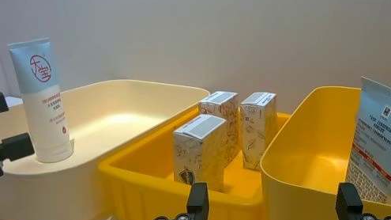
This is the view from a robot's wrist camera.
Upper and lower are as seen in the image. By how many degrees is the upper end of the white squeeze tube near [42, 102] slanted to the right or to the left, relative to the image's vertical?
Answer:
13 degrees to the left
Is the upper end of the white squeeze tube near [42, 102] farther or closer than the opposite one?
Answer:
closer
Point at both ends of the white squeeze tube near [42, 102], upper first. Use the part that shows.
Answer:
[28, 38] and [55, 162]
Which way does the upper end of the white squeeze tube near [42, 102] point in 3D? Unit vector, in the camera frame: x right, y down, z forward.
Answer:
x=-0.04, y=-0.96, z=-0.27
